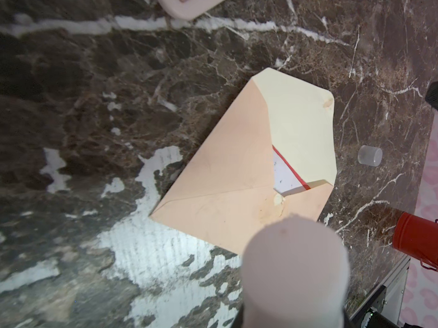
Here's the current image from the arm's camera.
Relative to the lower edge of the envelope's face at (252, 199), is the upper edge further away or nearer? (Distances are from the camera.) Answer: nearer
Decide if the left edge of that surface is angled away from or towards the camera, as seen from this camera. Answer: towards the camera
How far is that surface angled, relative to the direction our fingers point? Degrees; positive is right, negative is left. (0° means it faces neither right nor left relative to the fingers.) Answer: 44
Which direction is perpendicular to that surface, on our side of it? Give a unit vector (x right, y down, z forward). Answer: [0.44, 0.21, -0.87]
